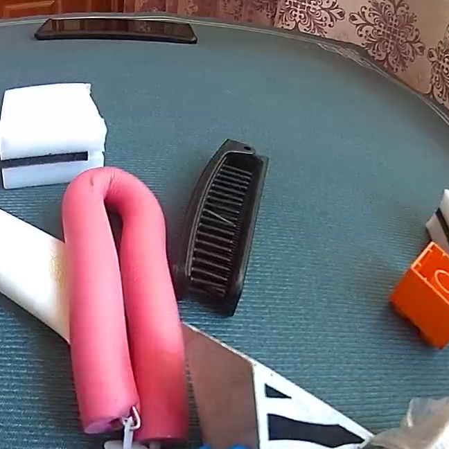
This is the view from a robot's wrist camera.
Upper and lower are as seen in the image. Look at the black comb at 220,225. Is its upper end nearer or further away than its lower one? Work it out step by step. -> Ends: upper 239,141; lower 199,309
Axis, lower to upper (right, down, forward): (0.15, -0.61, 0.78)
Result: further away
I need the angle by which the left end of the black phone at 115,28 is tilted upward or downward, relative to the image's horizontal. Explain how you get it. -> Ends: left 33,29; right 197,34
Result: up by 2°
